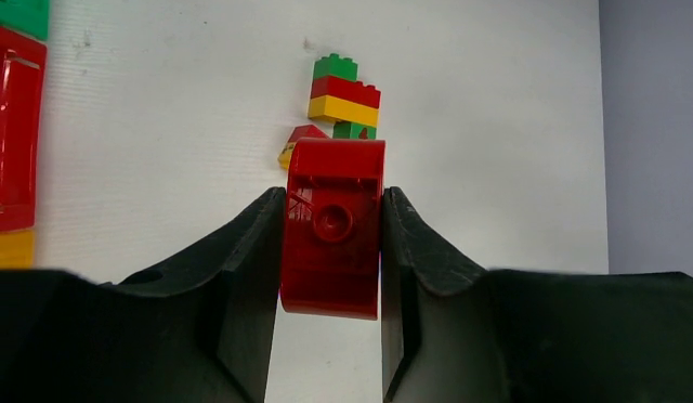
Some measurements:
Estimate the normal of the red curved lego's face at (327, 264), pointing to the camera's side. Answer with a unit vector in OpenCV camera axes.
[-0.05, -0.07, -1.00]
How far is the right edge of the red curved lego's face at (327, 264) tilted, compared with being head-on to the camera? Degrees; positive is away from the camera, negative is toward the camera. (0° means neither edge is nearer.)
-5
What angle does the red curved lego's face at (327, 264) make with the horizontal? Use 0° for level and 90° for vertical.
38°.
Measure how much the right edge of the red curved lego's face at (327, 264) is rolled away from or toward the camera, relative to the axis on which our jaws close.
3° toward the camera.
